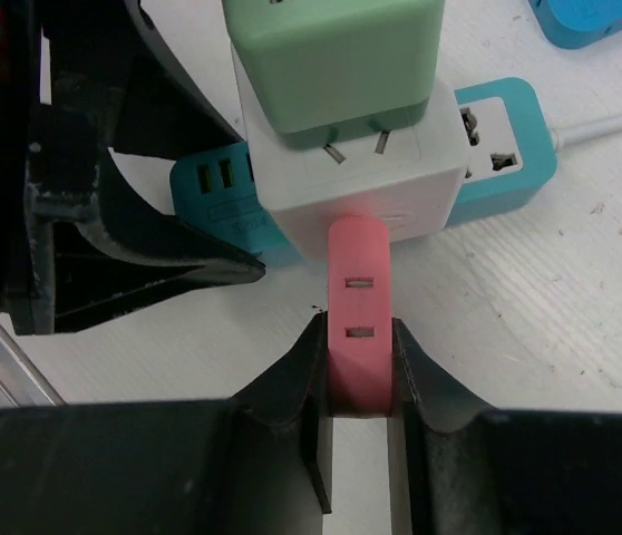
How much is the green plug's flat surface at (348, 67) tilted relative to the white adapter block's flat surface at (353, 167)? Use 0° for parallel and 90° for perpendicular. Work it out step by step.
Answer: Normal (right, down, forward): x=0.17, y=0.93, z=-0.32
Other normal: x=-0.15, y=-0.13, z=-0.98
Result: 80°
